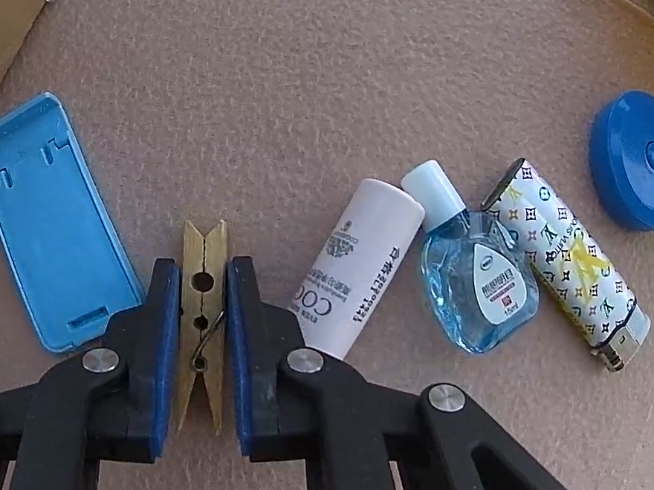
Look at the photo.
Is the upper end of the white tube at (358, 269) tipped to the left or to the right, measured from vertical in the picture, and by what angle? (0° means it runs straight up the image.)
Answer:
to the right by 28°
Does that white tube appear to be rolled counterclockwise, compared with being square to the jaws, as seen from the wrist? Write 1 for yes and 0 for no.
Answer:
0
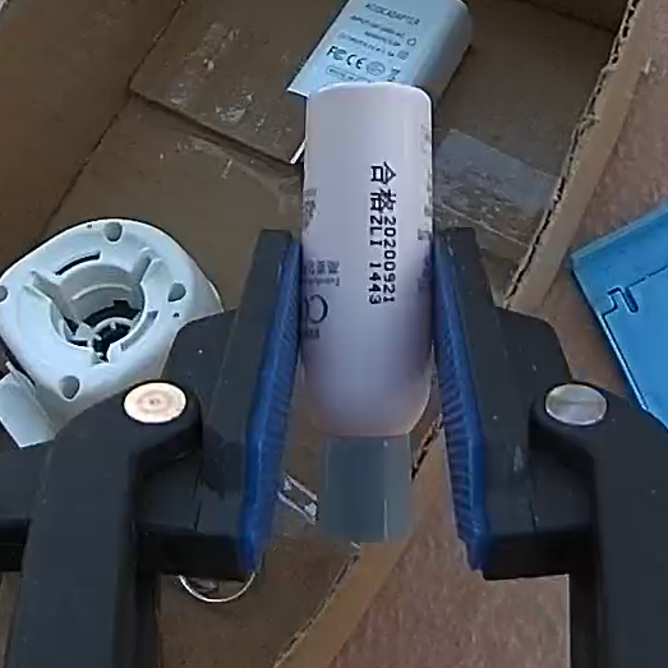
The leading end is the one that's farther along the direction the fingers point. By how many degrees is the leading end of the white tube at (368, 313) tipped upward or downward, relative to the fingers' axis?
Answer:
upward by 64°
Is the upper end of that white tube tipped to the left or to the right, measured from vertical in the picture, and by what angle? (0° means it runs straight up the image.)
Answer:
to the left by 1°
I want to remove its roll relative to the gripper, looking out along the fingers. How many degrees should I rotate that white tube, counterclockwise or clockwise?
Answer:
turn it clockwise by 1°
